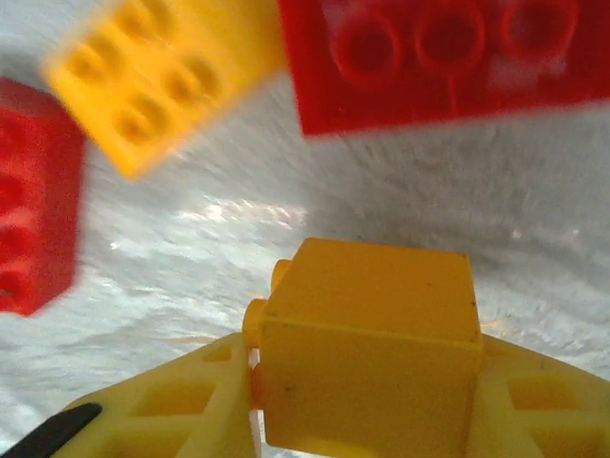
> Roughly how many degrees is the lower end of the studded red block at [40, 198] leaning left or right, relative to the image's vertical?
Left by 1 degree.
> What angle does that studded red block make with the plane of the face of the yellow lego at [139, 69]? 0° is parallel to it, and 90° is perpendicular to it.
2 degrees.
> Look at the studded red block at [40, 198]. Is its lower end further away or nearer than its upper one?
Further away.
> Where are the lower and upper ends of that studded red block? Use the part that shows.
[37, 313] and [42, 83]
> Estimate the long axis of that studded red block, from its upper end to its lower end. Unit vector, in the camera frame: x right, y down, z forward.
[-0.25, 0.84, 0.47]
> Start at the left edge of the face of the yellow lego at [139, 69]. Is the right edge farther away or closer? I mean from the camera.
Closer.
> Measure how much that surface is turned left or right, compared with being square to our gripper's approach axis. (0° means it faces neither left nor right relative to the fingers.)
Left by 9 degrees.
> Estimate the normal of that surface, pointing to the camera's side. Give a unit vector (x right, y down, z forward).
[-0.25, 0.38, -0.89]
